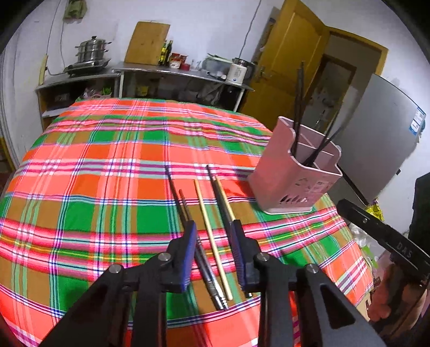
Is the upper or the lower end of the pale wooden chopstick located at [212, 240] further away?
Upper
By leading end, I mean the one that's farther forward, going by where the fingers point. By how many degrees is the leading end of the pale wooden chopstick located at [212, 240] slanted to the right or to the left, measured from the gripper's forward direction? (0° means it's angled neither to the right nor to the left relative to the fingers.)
18° left
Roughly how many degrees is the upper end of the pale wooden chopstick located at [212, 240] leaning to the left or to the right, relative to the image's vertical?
16° left
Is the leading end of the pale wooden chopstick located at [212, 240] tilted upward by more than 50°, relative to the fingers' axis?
No
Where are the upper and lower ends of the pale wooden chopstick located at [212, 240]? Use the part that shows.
[195, 179] and [230, 300]
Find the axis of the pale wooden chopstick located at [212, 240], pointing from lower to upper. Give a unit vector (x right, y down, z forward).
(-0.27, -0.70, 0.66)
